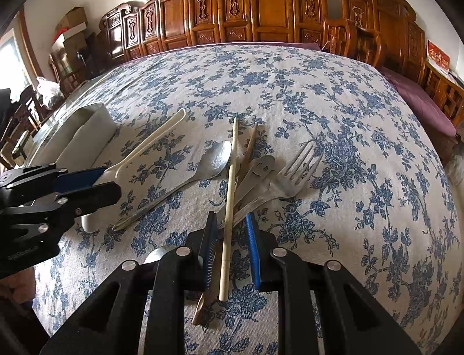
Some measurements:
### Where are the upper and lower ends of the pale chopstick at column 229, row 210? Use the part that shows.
column 236, row 117 and column 222, row 301

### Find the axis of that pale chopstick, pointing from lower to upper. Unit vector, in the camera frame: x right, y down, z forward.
(0.06, -0.82, 0.58)

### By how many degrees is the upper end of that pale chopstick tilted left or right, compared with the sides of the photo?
Right by 4°.

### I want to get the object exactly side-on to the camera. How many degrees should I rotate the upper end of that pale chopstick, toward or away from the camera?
Turn it toward the camera by 33°.

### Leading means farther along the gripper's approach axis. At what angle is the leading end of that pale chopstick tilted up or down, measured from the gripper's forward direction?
Up by 39°.

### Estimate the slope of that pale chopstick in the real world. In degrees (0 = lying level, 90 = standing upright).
1°.

